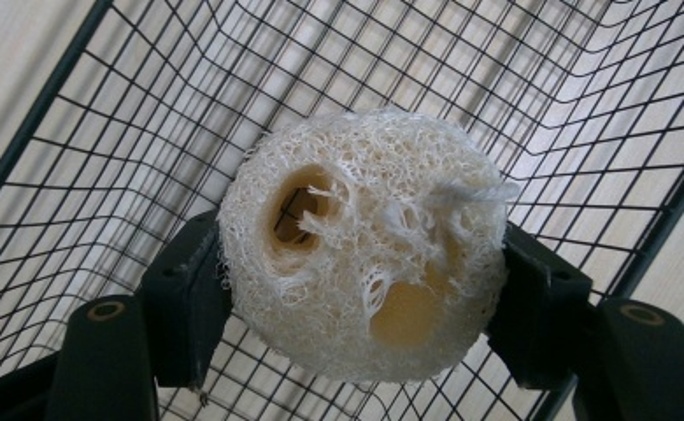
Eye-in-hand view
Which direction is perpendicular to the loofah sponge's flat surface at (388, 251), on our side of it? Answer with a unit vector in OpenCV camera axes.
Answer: (0.09, 0.15, -0.98)
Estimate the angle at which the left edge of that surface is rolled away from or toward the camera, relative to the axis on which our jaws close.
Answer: Toward by 1 degree.
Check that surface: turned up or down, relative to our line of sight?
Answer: Down.
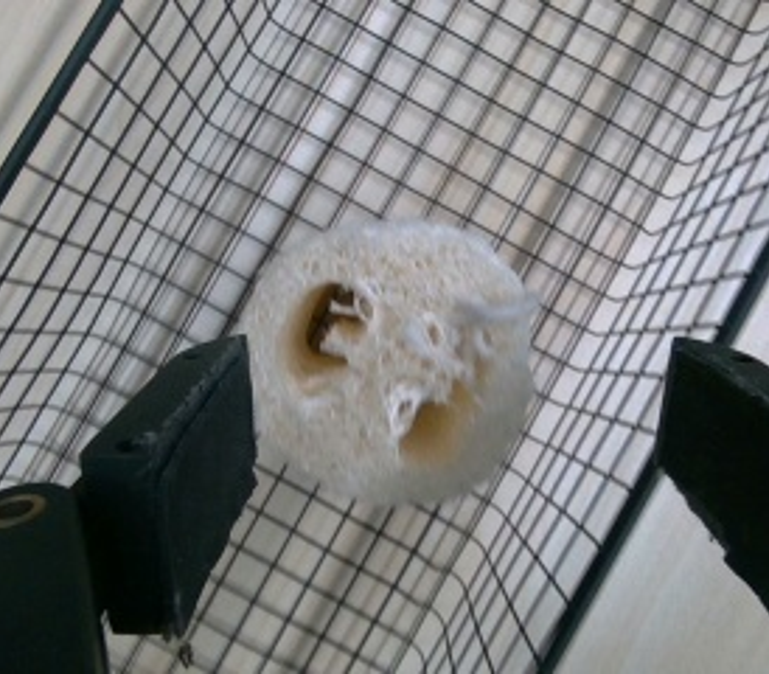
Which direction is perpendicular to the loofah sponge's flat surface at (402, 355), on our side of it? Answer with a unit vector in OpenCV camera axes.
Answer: (-0.16, 0.17, -0.97)
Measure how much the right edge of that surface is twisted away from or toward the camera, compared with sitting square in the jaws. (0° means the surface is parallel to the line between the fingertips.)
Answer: Toward by 7 degrees.
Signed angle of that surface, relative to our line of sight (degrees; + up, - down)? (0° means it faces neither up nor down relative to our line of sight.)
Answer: -12
